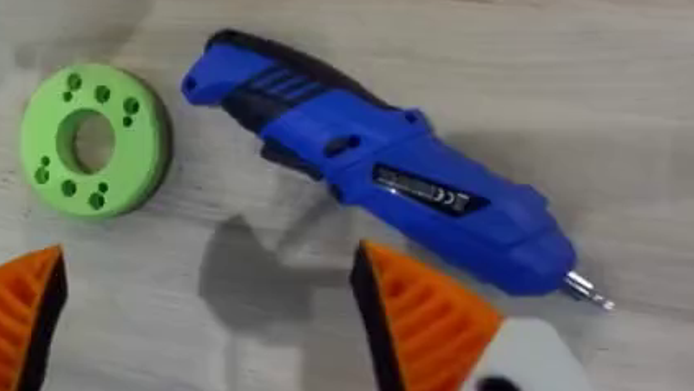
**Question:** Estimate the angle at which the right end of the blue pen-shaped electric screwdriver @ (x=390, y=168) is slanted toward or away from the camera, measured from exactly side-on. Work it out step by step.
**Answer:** Ends: right (x=609, y=310); left (x=202, y=46)
Axis, left to right (right, down, forward): (0.82, 0.57, -0.05)
Result: Toward by 2 degrees

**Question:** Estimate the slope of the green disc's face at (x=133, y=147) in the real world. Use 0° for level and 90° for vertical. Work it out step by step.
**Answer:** Normal (right, down, forward): (-0.05, 0.00, -1.00)
Up: (-0.05, 0.00, -1.00)
Result: 0 degrees

